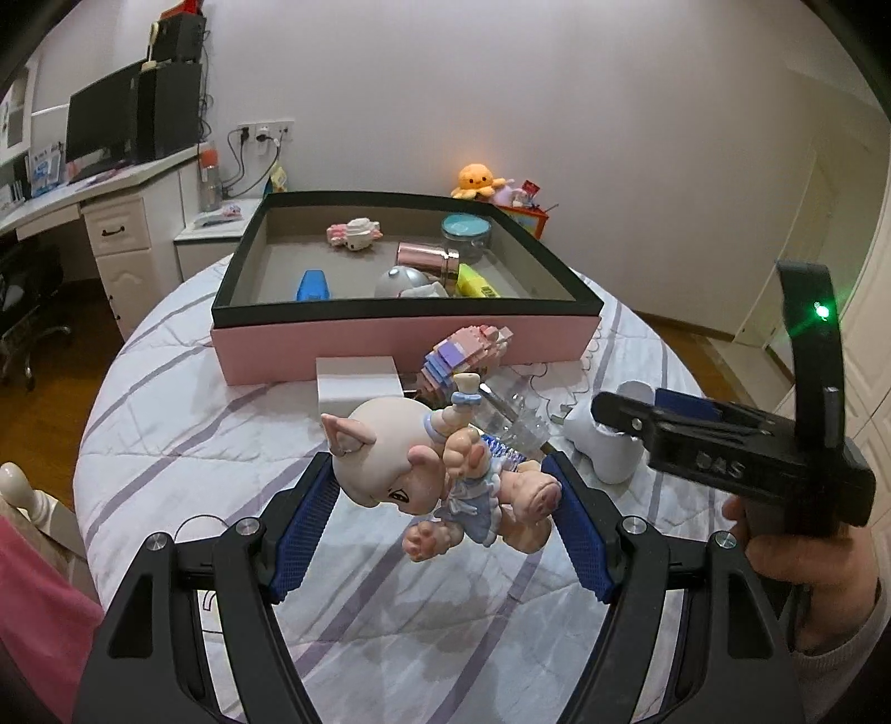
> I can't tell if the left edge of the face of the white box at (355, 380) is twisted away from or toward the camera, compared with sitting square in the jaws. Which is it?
toward
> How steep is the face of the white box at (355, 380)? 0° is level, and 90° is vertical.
3°
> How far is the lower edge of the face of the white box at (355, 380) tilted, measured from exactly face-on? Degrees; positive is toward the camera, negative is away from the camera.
45
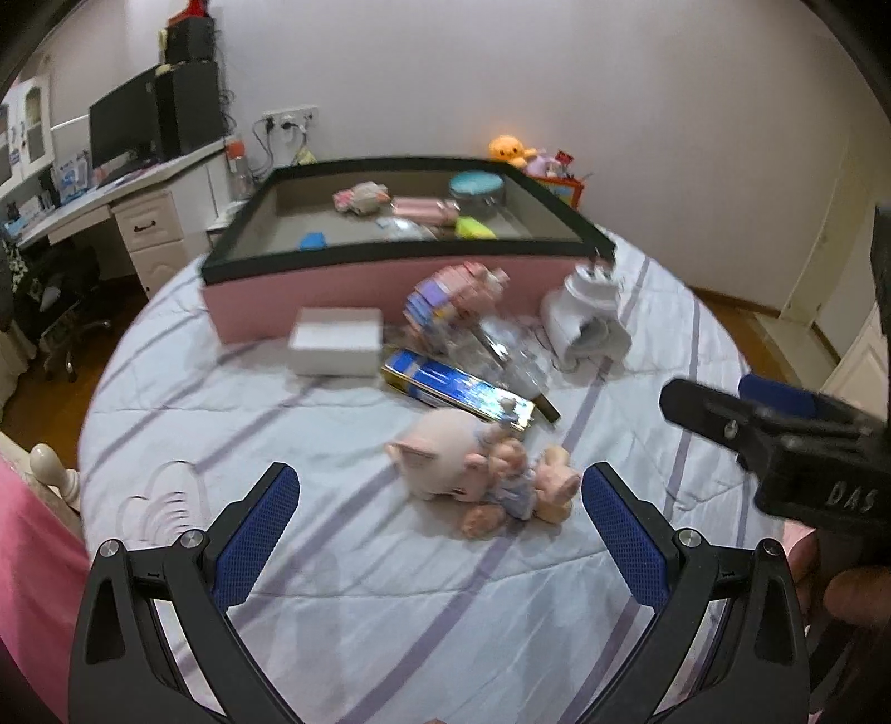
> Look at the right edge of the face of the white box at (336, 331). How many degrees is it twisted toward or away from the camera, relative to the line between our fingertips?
away by 6°
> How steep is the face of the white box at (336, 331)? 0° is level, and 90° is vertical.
4°
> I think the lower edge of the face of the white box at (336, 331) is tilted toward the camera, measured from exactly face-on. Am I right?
yes
